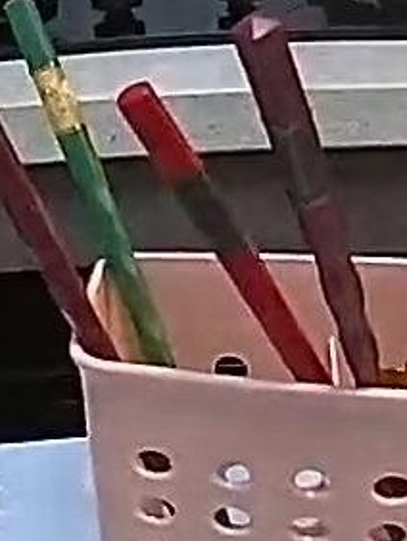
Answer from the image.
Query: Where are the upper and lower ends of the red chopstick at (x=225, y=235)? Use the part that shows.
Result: (x=127, y=86) and (x=317, y=388)
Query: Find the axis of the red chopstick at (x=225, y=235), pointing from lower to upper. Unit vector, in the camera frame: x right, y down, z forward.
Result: x=-0.47, y=-0.74, z=-0.48
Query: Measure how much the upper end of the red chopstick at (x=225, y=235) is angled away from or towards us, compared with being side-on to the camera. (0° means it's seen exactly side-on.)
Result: Towards by 28°
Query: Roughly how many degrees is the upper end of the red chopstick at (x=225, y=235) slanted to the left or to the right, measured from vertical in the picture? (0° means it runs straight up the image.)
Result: Left by 32°
